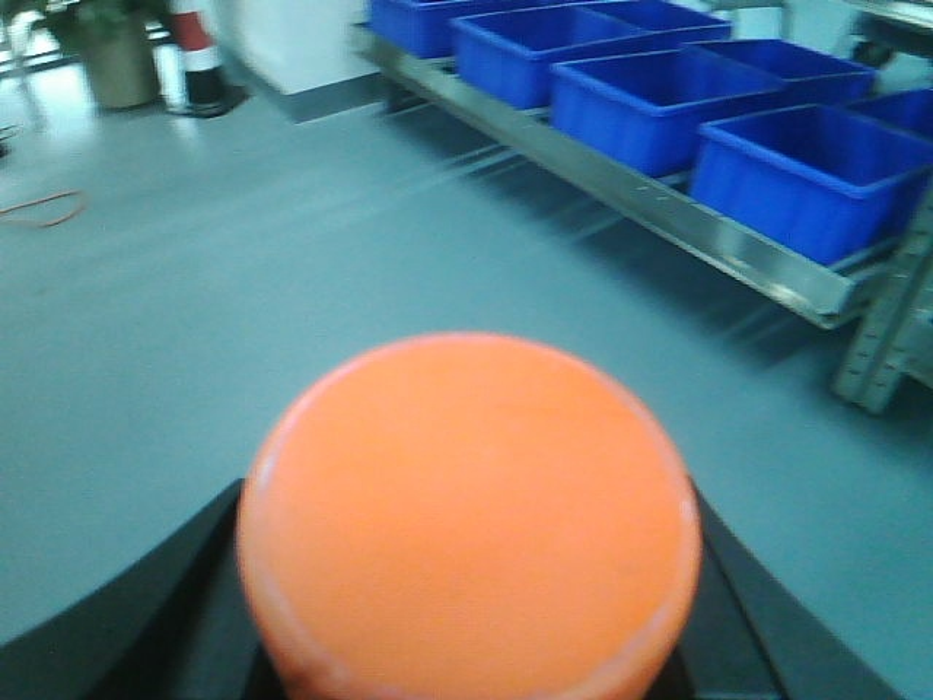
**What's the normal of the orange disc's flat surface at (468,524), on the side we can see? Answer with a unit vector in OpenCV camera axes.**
x=0.01, y=-0.69, z=-0.72

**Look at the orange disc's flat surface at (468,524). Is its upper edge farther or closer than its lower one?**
Farther.

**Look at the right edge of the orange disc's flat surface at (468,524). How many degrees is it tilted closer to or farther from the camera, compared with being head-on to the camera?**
Farther from the camera by 1°.

